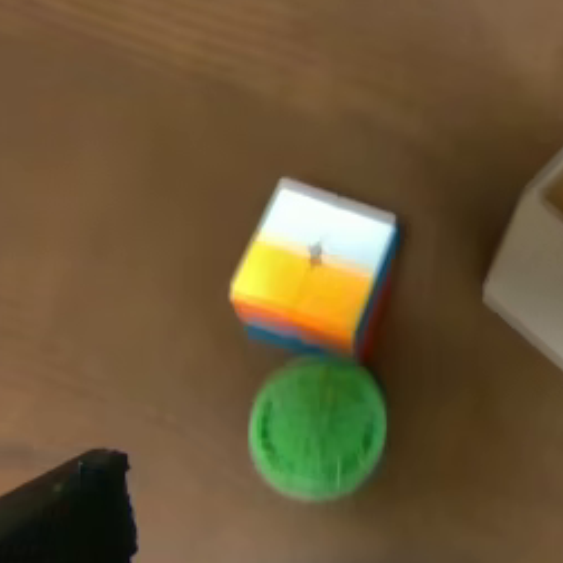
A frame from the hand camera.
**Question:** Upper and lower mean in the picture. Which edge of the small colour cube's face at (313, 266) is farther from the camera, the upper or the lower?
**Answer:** Upper.

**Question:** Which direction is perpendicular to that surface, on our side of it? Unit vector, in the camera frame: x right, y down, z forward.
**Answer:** (-0.11, -0.32, -0.94)

